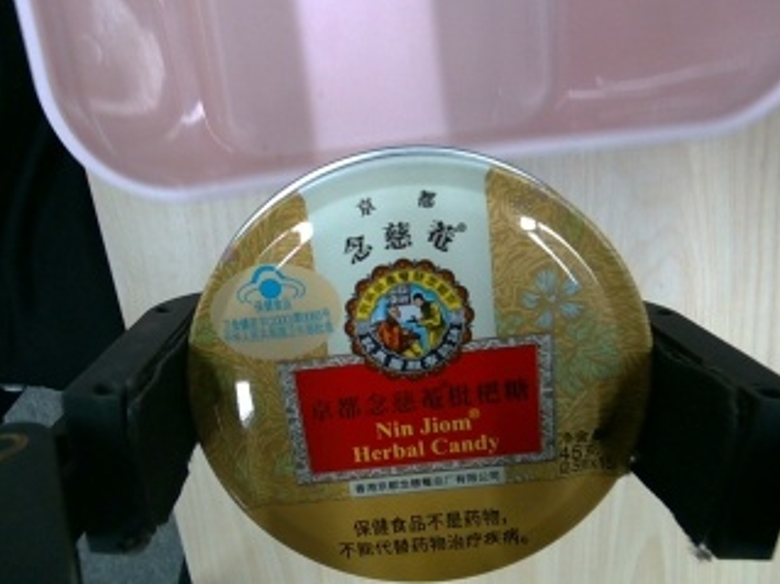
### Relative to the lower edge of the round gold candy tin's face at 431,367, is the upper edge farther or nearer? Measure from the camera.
nearer

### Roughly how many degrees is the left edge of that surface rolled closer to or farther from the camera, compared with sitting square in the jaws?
1° farther from the camera

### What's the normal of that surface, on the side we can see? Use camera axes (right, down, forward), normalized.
(0.05, 0.24, -0.97)

